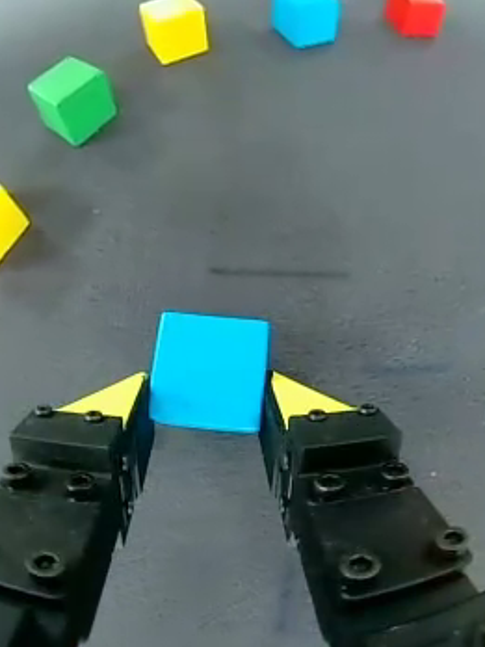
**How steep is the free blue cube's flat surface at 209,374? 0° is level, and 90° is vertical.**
3 degrees

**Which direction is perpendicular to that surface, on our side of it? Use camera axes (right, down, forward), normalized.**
[0.04, -0.26, -0.97]

